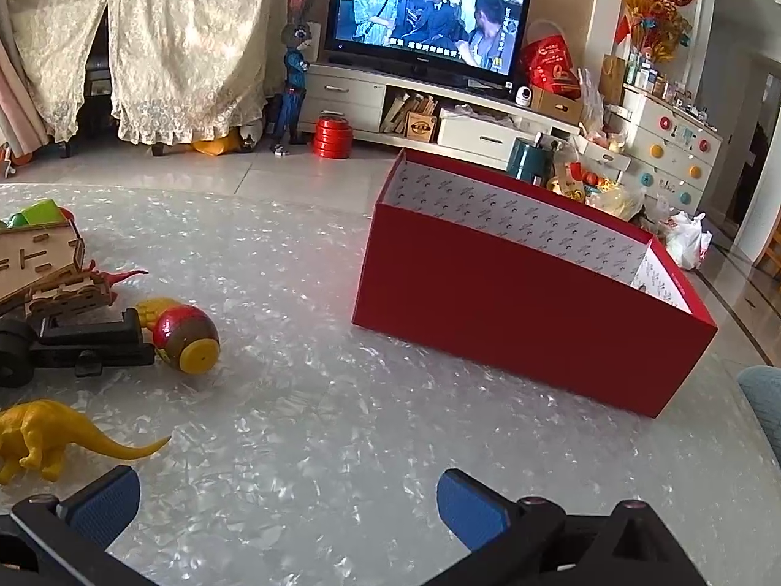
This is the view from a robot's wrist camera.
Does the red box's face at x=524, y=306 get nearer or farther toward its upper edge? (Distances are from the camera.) Nearer.
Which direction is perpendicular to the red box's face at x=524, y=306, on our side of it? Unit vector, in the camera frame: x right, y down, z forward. [-0.15, 0.53, -0.83]
